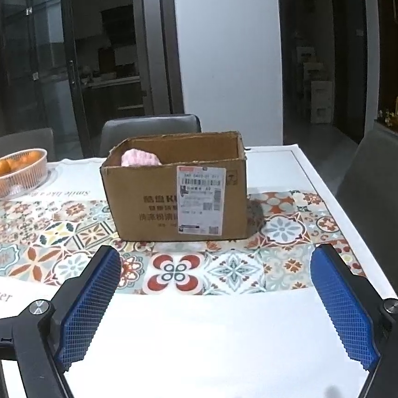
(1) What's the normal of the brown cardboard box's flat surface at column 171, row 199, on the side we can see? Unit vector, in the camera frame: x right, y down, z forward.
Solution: (-0.08, 0.52, -0.85)
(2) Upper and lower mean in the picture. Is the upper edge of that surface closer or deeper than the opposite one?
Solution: Closer
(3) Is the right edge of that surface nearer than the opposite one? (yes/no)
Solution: Yes
